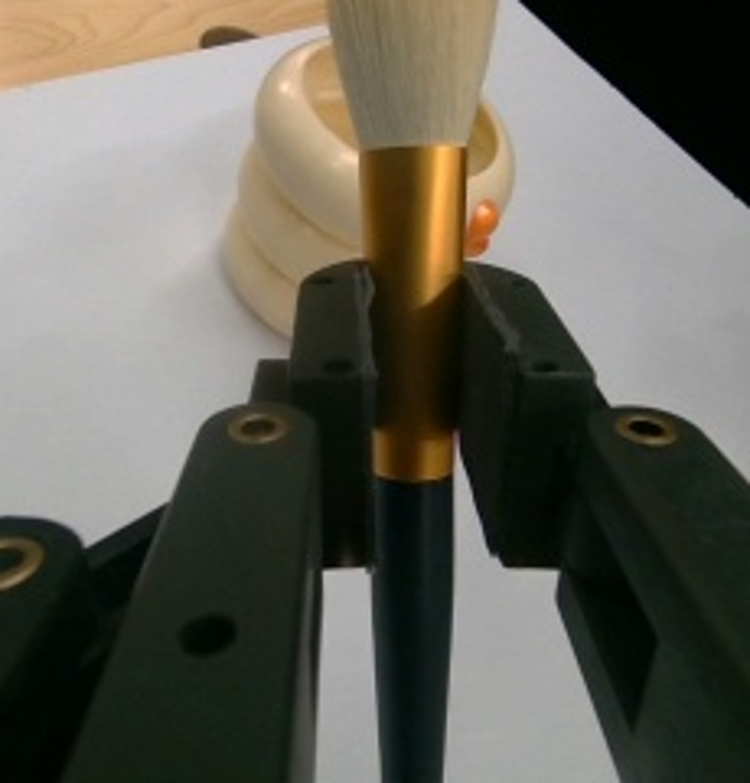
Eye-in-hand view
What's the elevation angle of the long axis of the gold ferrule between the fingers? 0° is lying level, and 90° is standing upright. 40 degrees
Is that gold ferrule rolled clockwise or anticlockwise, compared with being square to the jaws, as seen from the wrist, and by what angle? anticlockwise by 2 degrees
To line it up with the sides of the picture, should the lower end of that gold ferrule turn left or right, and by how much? turn it left by 1 degree
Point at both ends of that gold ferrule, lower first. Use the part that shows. (419, 481) and (411, 149)
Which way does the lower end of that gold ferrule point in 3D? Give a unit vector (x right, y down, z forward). x=0.03, y=0.98, z=0.19
